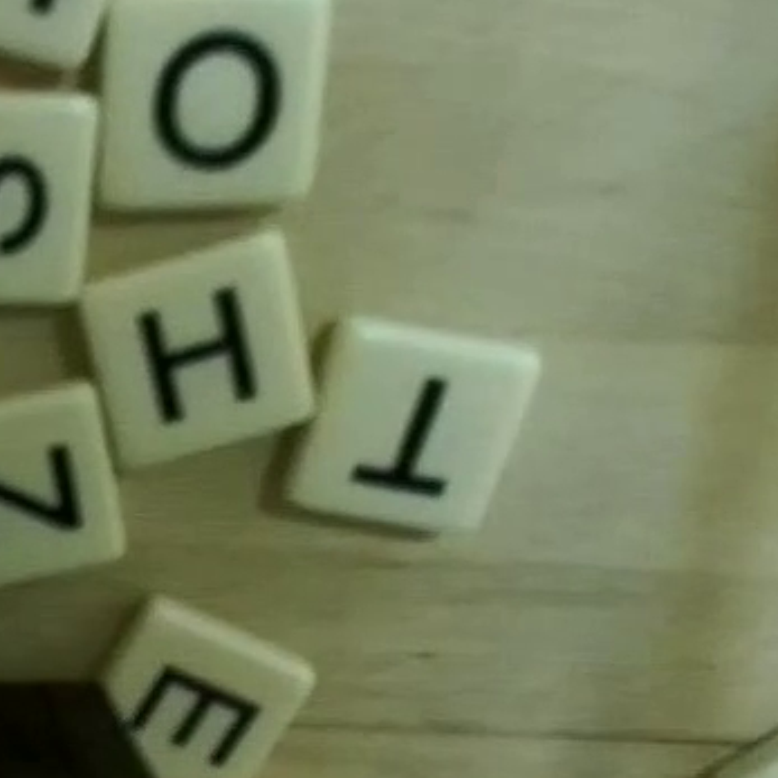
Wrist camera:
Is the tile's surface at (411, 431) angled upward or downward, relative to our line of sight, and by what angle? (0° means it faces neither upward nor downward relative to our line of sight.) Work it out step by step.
Normal (right, down, forward): x=0.30, y=0.29, z=-0.91
Result: 19 deg downward
